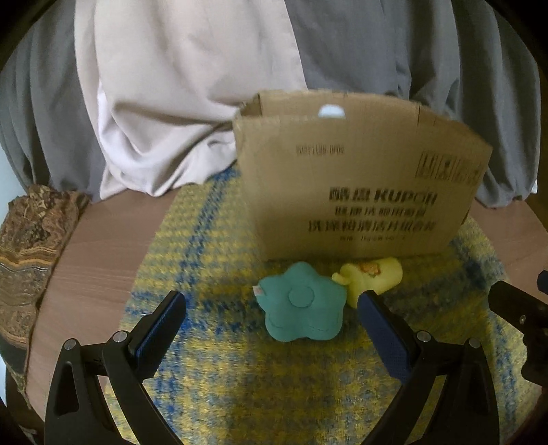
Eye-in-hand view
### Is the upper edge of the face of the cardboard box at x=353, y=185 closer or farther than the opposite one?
Closer

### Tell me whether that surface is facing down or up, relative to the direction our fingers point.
Down

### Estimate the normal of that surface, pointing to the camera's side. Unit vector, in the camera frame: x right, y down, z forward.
[-0.07, 0.69, -0.72]

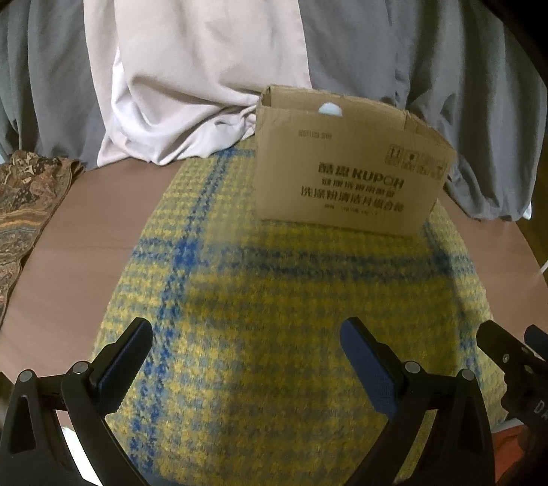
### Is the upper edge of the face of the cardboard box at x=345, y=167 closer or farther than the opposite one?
Closer

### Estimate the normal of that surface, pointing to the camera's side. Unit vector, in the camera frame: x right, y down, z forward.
[-0.11, 0.75, -0.65]

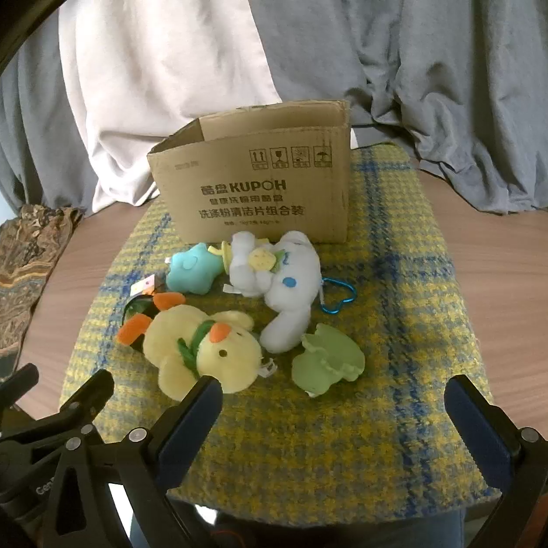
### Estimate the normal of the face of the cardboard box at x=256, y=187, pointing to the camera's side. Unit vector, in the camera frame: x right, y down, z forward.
[-0.20, 0.76, -0.61]

